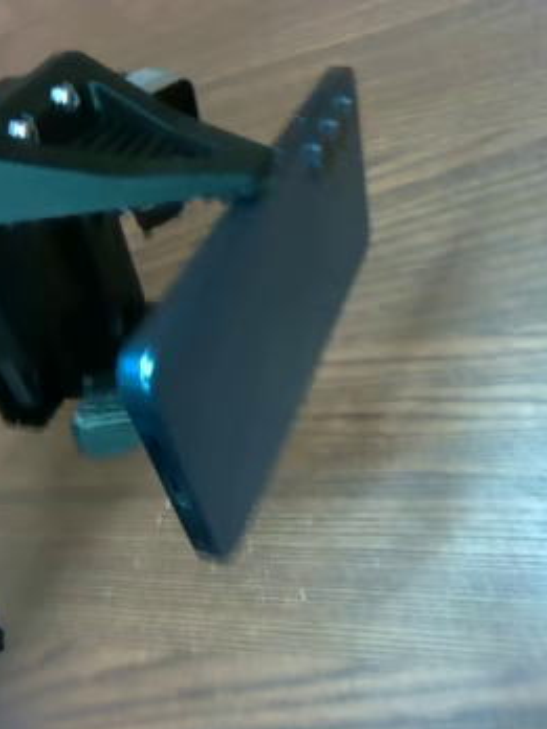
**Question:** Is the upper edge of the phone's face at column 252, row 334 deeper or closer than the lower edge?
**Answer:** Closer

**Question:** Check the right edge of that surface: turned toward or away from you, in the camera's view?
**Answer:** Away

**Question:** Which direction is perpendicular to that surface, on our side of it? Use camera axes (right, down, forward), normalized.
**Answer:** (0.92, 0.10, -0.38)

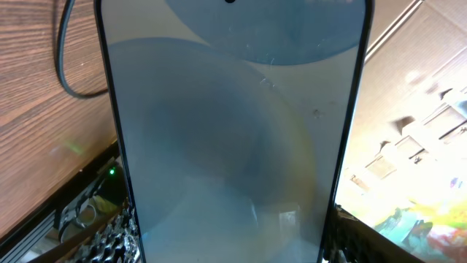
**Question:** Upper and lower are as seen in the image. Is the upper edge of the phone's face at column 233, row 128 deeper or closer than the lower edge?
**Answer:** Closer

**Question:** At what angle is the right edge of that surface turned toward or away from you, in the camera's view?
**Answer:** Toward by 3°

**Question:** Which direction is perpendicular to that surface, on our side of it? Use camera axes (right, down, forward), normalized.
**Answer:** (-0.05, 0.35, -0.94)

